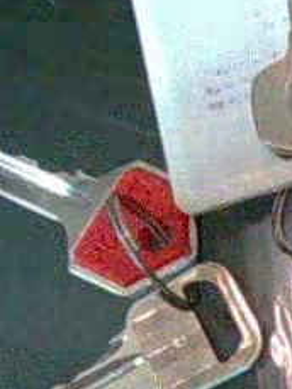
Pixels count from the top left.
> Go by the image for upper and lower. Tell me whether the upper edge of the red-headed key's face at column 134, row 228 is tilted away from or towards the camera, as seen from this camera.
away
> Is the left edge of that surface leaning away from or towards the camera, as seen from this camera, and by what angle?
away by 31 degrees
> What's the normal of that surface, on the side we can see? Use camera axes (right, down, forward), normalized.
(-0.47, -0.36, -0.81)
